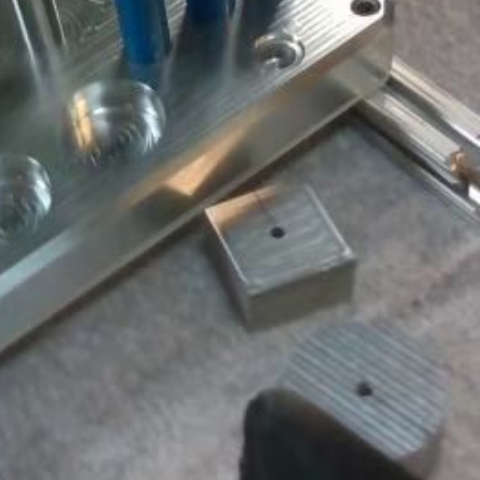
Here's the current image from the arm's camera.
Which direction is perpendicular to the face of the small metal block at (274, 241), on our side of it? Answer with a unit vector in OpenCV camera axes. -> x=-0.06, y=-0.53, z=-0.84
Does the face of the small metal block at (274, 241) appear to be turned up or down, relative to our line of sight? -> Up
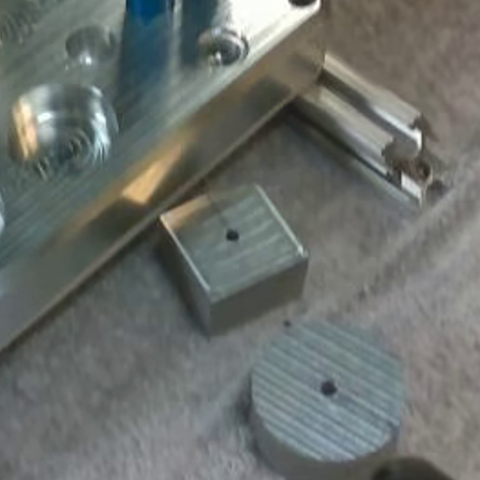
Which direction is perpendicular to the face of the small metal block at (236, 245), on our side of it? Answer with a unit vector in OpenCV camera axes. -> x=0.01, y=-0.52, z=-0.86
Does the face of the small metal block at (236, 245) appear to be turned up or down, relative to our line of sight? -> Up
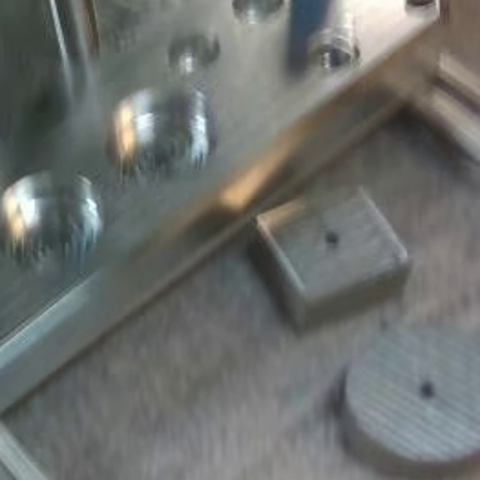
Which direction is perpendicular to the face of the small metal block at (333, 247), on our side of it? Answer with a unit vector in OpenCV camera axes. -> x=-0.03, y=-0.50, z=-0.87
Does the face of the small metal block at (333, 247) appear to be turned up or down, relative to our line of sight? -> Up
